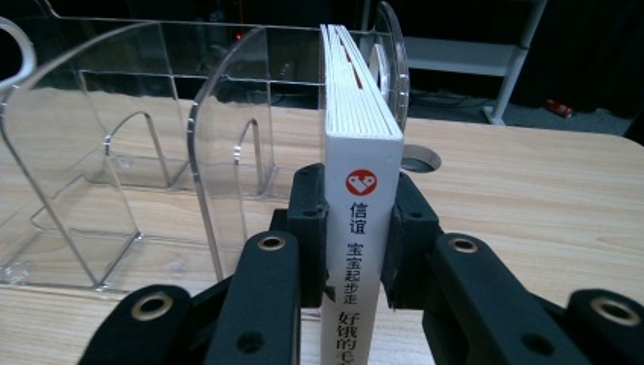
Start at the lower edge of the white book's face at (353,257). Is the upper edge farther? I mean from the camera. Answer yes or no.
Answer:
no
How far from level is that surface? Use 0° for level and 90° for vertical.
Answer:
76 deg
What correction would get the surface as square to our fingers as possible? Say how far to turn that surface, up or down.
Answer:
turn it up by 7 deg
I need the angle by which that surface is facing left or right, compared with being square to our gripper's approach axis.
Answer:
right by 2 deg
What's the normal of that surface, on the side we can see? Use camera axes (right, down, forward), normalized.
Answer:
x=0.03, y=0.43, z=-0.90
